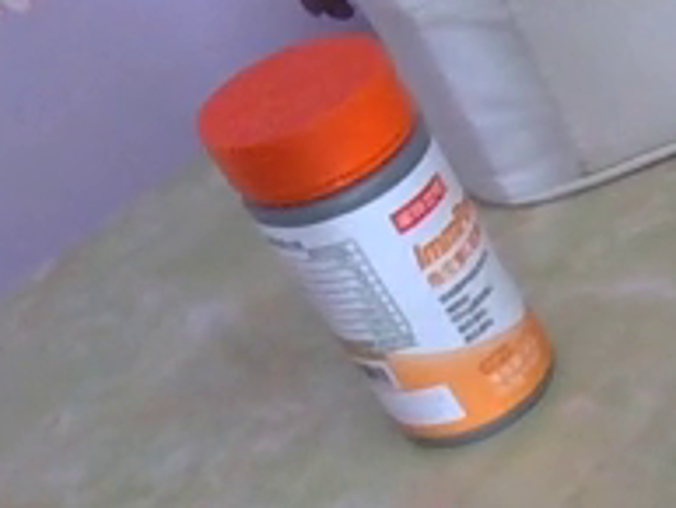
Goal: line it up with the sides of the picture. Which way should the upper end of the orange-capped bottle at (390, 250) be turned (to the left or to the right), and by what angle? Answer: Turn it right by 32 degrees.
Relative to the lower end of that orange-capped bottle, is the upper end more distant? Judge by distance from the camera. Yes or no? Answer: No.
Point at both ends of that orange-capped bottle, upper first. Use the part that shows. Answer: (268, 57) and (502, 426)
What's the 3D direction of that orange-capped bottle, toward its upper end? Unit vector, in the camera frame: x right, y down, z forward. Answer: [-0.47, -0.78, -0.41]
